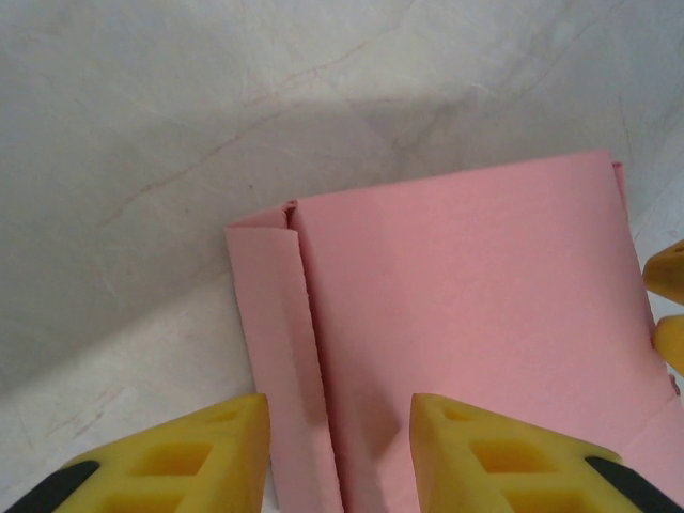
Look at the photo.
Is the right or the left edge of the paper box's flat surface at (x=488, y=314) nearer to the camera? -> Left
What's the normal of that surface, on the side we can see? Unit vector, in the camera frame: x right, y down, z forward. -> [0.50, -0.11, -0.86]
